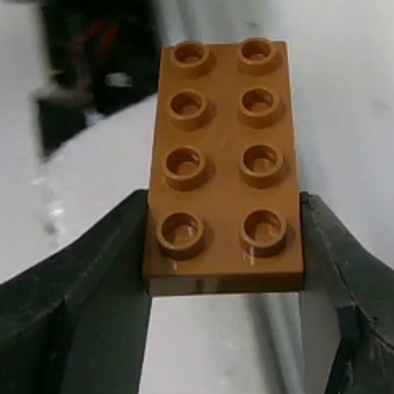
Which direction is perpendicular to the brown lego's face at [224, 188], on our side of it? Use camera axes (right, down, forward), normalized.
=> (-0.11, -0.53, -0.84)
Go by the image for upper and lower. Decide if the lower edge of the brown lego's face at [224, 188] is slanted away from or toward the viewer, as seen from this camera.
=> Toward
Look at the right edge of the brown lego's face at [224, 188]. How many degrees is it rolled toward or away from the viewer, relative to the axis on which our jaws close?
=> Toward by 2 degrees
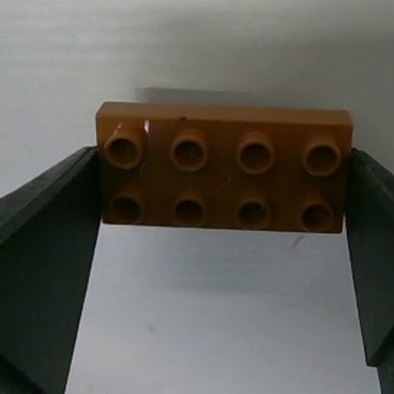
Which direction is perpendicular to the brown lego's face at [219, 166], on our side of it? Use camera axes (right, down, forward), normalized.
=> (-0.09, 0.39, -0.92)
